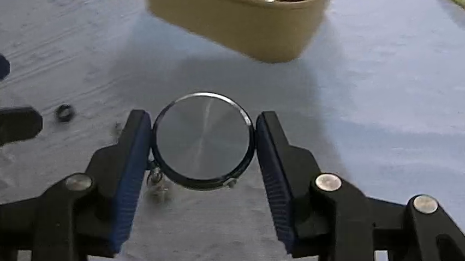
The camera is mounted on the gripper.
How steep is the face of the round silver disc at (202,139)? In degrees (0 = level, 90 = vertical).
16°.
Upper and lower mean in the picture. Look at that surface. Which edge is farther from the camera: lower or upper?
Upper.
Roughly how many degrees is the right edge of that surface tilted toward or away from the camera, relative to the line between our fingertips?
2° toward.
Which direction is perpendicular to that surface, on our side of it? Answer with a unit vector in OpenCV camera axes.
x=0.06, y=-0.30, z=-0.95
